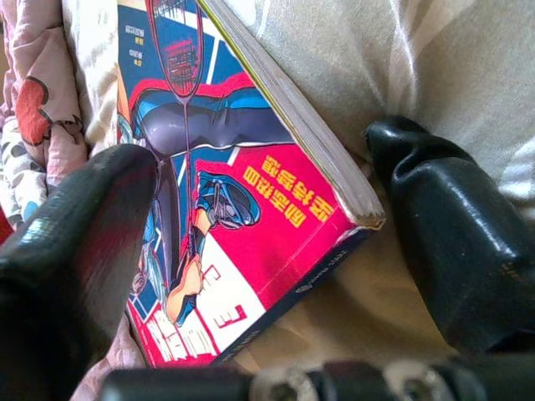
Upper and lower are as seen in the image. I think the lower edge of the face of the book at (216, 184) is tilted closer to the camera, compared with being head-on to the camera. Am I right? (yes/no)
No.
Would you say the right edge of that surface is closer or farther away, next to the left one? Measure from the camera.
Closer.
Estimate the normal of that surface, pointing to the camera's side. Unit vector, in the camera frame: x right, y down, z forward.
x=-0.79, y=0.14, z=-0.59
